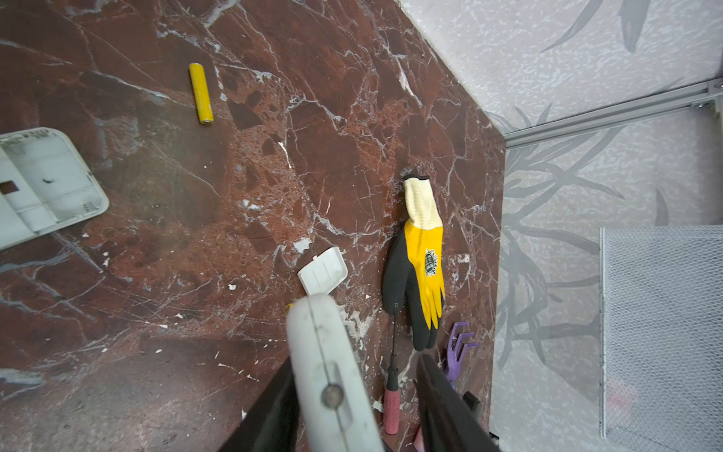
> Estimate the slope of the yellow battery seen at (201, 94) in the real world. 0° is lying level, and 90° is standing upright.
1°.
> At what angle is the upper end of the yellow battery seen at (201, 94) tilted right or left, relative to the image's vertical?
Left by 11°.
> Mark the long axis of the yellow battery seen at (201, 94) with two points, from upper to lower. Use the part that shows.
(195, 63) and (207, 123)
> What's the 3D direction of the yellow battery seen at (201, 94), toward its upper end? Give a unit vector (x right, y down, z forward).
x=-0.16, y=-0.98, z=-0.10
